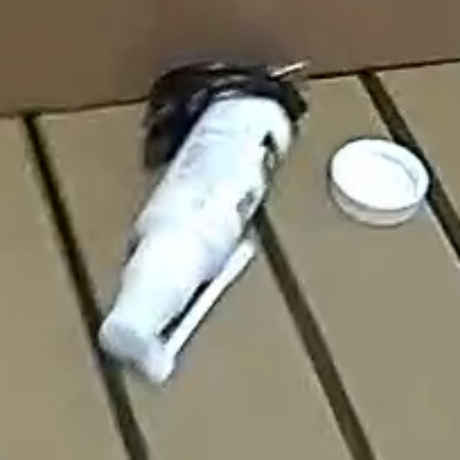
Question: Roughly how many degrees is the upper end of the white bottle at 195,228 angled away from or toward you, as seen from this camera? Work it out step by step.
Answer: Ends: upper 259,83; lower 130,373
Axis, lower to upper (right, down, forward): [0.33, -0.78, 0.53]
Result: Away from me by 32 degrees.

